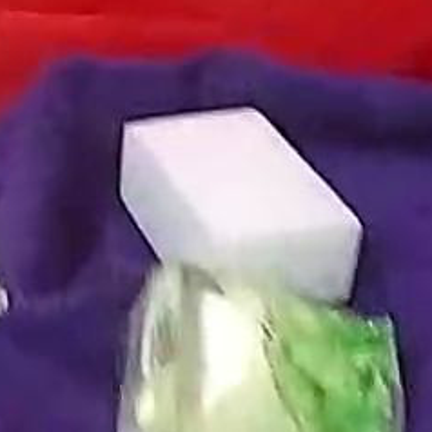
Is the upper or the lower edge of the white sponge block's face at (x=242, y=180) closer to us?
lower

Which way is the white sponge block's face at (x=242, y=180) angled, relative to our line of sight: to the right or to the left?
right

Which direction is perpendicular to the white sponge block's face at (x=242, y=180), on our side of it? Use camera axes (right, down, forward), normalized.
x=0.09, y=-0.83, z=-0.54

